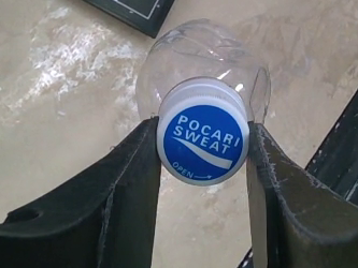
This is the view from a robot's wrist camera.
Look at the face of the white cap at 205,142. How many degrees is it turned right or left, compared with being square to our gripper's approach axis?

0 deg

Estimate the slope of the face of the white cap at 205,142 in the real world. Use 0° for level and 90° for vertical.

32 deg

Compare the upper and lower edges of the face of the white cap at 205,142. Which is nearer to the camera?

upper

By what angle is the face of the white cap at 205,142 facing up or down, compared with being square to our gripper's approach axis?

39 deg up

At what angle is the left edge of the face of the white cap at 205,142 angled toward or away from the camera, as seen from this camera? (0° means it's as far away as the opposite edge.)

2 deg away

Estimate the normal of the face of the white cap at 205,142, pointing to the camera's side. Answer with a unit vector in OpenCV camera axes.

x=-0.09, y=0.33, z=-0.94

